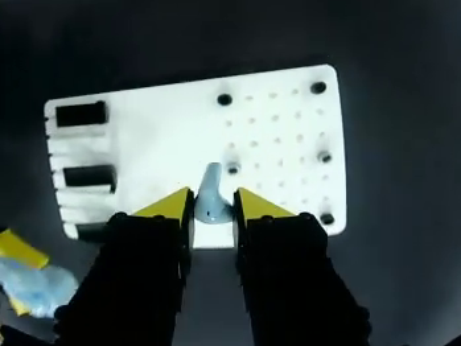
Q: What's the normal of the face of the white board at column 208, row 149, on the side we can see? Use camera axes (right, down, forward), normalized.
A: x=-0.08, y=0.24, z=-0.97
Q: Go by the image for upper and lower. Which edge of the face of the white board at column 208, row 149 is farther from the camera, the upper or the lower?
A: The lower edge.
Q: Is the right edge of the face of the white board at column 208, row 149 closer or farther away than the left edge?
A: Closer.
